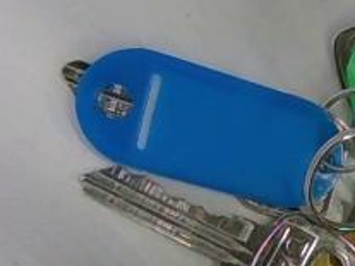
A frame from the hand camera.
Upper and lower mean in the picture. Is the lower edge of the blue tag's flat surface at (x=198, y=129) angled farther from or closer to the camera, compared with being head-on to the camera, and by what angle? 6 degrees closer
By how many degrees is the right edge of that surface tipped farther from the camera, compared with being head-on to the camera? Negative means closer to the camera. 3
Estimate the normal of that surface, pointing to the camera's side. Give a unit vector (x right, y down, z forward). (0.03, -0.10, -0.99)
